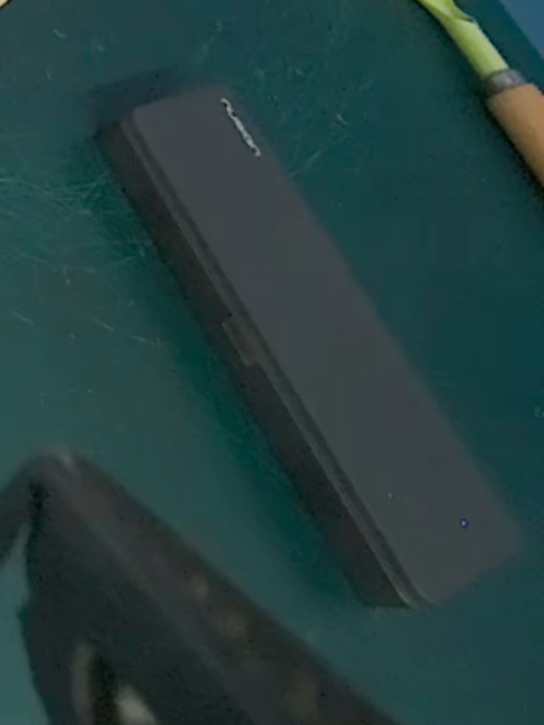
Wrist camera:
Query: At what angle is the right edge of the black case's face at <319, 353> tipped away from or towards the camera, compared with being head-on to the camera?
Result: Away by 46°
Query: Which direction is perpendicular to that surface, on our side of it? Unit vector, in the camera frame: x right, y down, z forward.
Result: (0.69, -0.20, -0.70)
